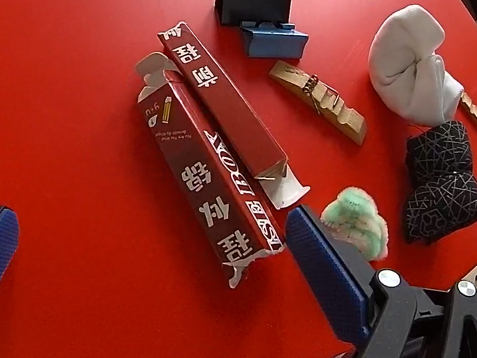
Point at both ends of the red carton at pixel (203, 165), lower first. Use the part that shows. (263, 272) and (141, 59)
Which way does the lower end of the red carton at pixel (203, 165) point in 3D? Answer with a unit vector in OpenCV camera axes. x=0.51, y=0.85, z=-0.12
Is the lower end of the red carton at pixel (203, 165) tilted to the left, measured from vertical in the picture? no
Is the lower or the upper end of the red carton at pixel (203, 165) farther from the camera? upper
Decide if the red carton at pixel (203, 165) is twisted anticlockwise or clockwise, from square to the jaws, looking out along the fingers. anticlockwise
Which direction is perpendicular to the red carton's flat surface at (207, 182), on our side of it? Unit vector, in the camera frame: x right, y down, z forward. x=-0.34, y=0.07, z=-0.94
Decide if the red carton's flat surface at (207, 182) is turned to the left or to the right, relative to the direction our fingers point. left
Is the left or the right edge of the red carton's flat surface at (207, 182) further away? left
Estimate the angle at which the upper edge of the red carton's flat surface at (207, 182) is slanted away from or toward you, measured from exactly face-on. 5 degrees toward
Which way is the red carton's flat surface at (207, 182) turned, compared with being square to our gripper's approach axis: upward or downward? up
